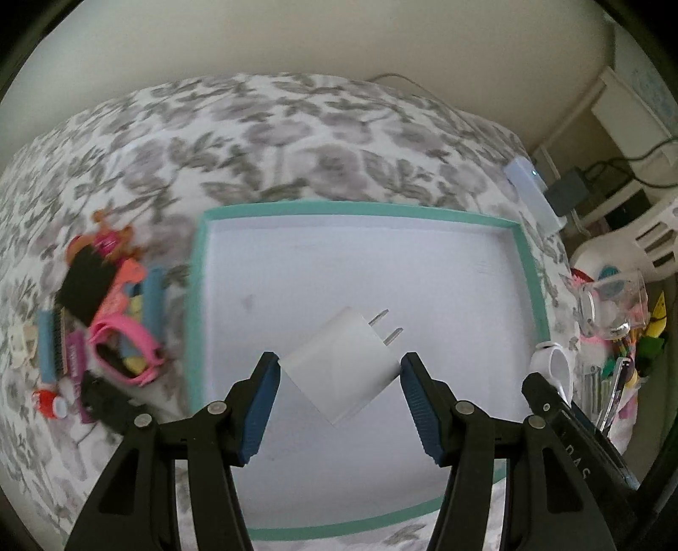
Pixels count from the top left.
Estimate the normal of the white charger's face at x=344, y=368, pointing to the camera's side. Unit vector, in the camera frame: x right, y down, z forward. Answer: (0.15, -0.20, -0.97)
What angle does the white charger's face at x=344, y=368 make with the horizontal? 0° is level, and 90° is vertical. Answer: 9 degrees
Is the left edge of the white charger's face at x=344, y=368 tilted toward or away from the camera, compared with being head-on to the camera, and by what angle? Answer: Toward by 10 degrees
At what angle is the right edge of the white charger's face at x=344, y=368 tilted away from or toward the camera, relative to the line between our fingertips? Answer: Away by 8 degrees
